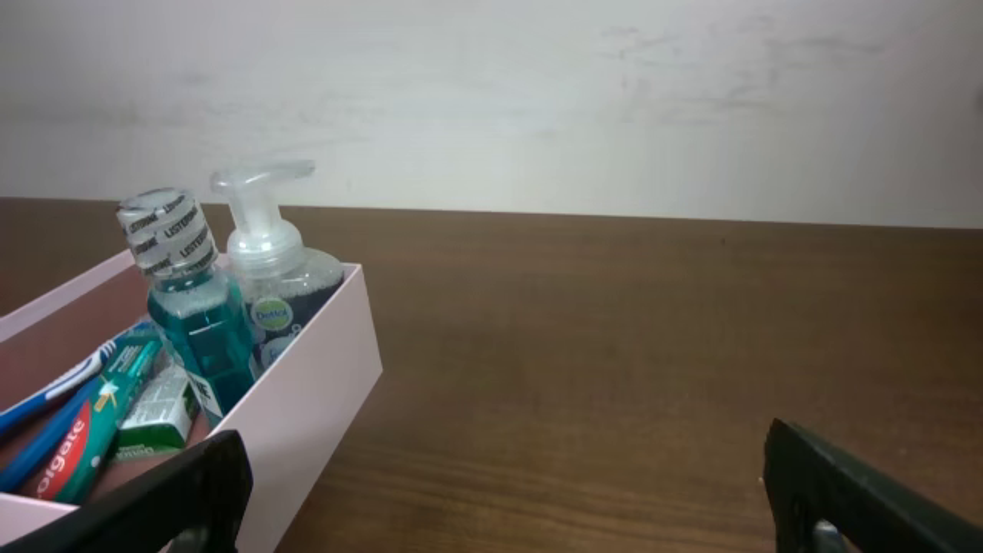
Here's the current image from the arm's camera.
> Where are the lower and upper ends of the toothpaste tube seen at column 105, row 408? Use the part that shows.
column 52, row 500 and column 150, row 329
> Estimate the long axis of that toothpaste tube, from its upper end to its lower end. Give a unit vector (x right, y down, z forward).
(-0.04, 0.77, -0.63)
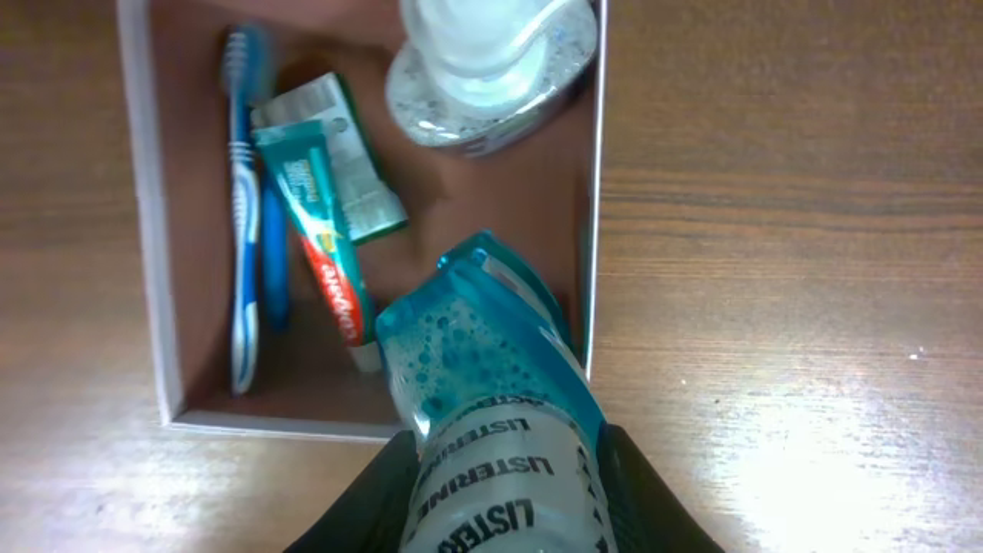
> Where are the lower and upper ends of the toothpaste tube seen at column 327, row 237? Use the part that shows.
column 367, row 343 and column 284, row 123
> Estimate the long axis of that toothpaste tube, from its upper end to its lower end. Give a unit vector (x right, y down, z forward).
(0.20, 0.88, 0.43)
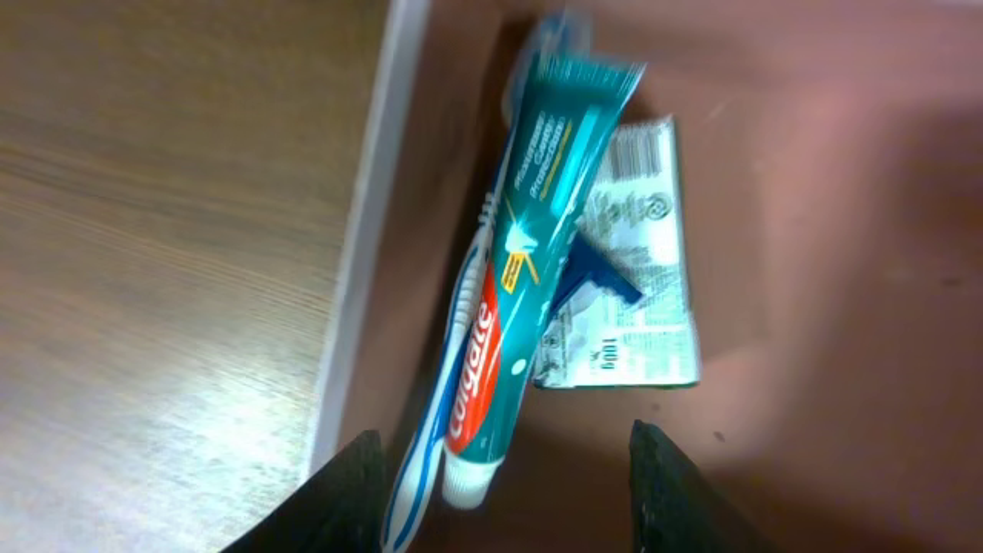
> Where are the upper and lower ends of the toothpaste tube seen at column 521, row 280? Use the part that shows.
column 586, row 51 and column 456, row 507
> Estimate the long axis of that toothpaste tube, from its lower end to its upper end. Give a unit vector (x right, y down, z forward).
(0.24, -0.92, -0.31)
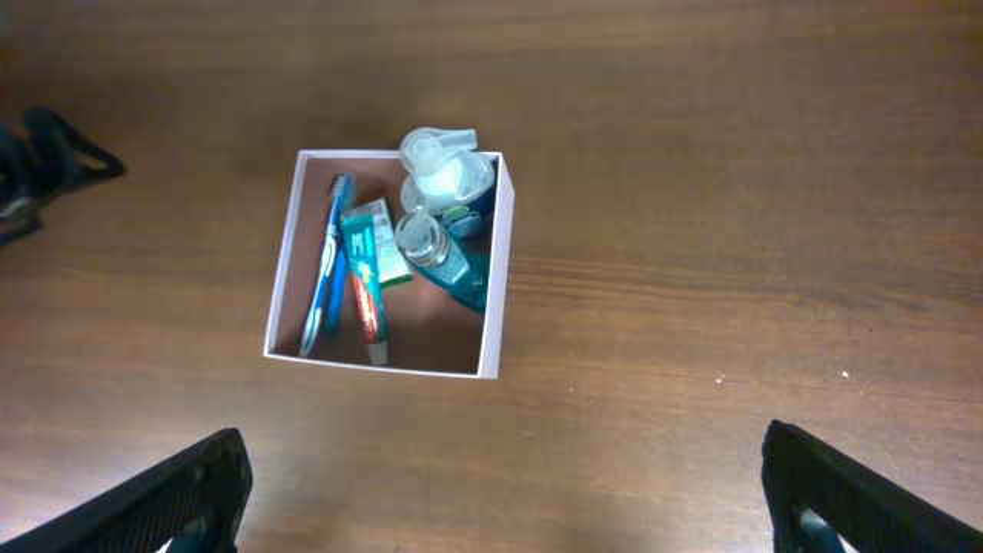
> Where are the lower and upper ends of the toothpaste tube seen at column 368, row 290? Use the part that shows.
column 380, row 365 and column 355, row 216
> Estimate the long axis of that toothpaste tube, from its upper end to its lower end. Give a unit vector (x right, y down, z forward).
(0.15, 0.99, 0.07)
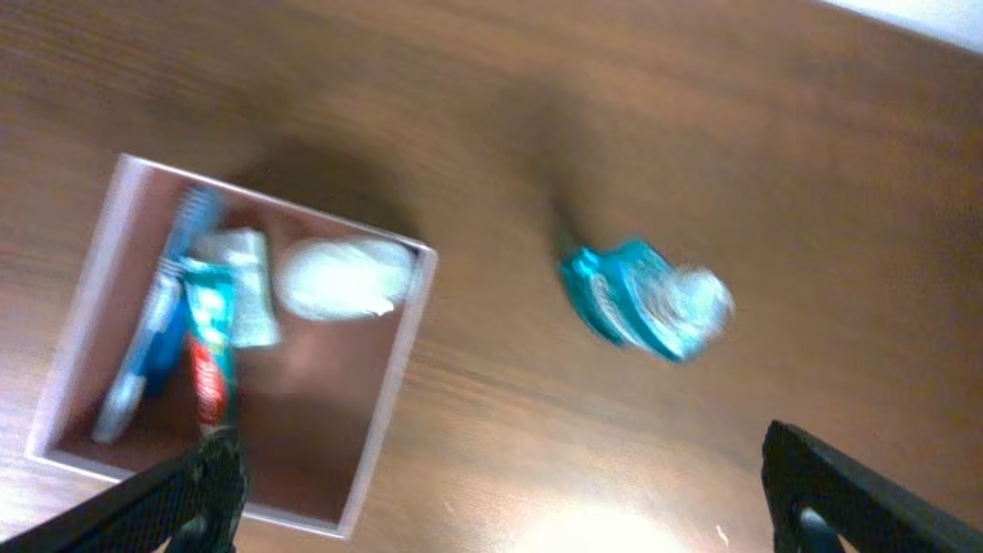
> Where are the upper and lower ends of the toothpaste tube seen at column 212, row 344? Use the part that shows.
column 209, row 258 and column 215, row 432
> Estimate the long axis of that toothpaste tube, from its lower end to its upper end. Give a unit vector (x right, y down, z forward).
(0.12, -0.96, -0.26)
